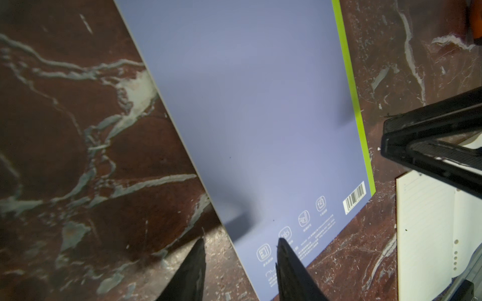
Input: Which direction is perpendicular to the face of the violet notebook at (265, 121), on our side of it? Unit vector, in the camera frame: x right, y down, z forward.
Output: (0.40, 0.09, -0.91)
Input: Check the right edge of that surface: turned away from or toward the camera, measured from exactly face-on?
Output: Away
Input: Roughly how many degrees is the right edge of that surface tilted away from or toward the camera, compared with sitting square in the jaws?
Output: 23° away
